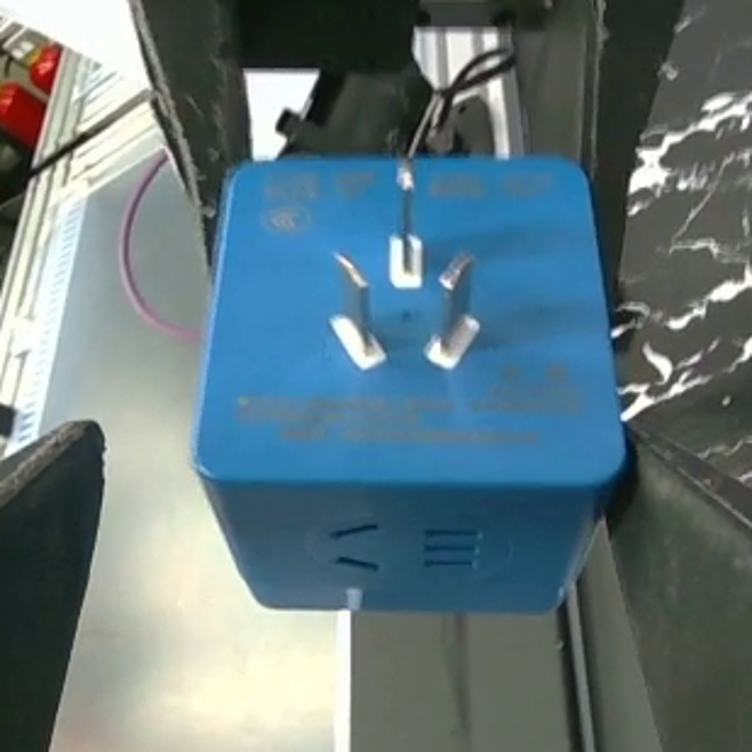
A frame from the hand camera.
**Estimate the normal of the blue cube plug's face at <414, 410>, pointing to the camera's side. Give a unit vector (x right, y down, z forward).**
(-0.04, -0.51, -0.86)

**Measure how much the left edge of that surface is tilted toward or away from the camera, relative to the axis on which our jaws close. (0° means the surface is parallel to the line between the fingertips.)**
away from the camera by 2 deg

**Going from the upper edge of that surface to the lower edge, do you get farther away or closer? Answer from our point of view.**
closer

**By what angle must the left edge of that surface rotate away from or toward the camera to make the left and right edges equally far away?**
0 deg

